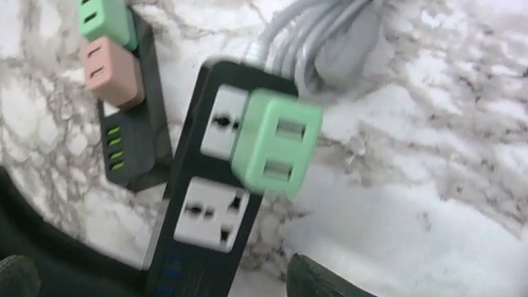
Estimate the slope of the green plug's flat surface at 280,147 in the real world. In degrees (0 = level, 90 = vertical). 37 deg
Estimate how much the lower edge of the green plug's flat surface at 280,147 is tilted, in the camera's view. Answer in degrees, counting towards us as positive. -4
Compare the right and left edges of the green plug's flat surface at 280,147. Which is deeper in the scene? right
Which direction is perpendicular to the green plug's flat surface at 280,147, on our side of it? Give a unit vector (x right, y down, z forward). (0.21, 0.07, -0.98)
